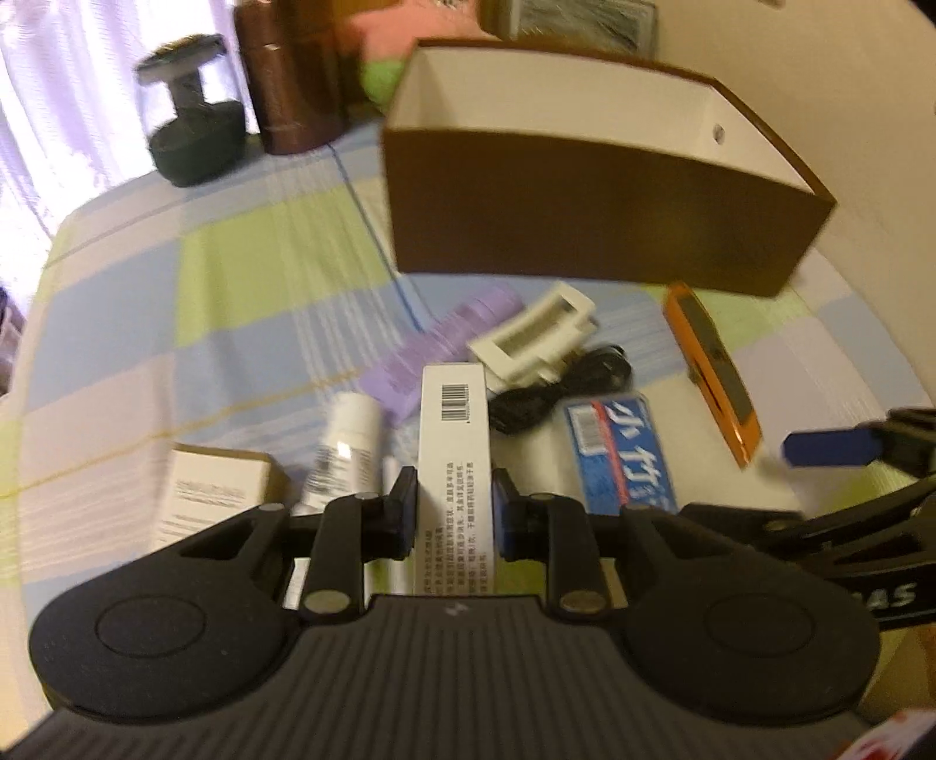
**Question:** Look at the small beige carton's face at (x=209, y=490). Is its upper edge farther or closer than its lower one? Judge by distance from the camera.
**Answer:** Farther.

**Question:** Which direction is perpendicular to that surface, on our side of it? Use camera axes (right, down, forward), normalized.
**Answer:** (0.06, -0.55, -0.83)

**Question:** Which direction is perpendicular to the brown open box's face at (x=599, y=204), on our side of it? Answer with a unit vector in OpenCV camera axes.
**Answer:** (0.00, 0.86, -0.51)

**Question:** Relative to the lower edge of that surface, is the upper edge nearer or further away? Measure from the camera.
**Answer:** Nearer.

